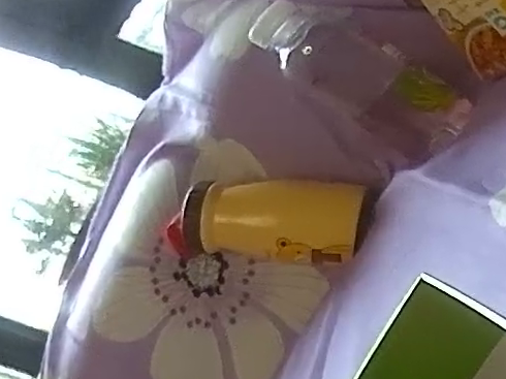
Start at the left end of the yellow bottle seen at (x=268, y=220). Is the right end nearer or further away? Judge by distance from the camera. nearer
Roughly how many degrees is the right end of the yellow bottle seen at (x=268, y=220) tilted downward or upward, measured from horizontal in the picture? 1° down
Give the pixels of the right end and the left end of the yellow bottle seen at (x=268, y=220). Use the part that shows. (x=370, y=225) and (x=166, y=221)
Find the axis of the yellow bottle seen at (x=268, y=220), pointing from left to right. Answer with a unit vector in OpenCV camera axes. (0.93, 0.04, -0.37)
